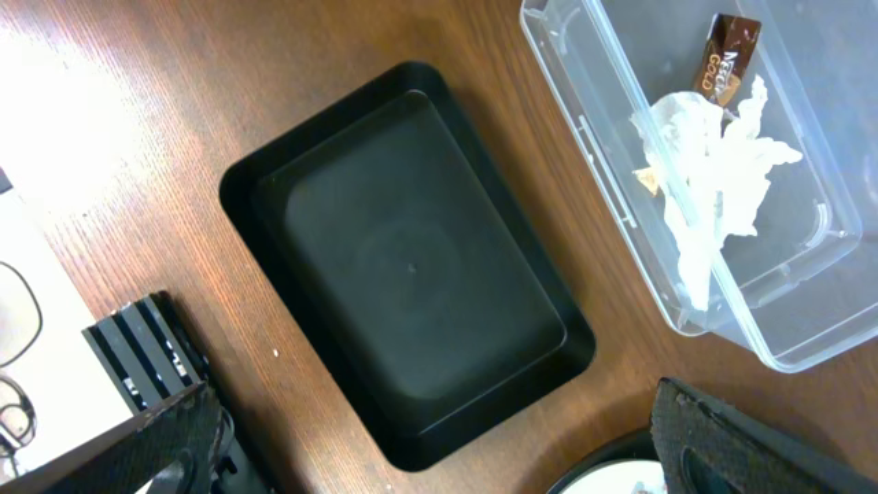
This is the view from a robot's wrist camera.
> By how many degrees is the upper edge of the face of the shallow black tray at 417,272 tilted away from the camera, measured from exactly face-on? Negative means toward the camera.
-7
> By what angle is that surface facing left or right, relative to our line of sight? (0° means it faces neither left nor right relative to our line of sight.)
1 deg right.
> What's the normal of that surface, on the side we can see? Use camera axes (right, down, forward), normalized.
x=0.06, y=0.06, z=-1.00
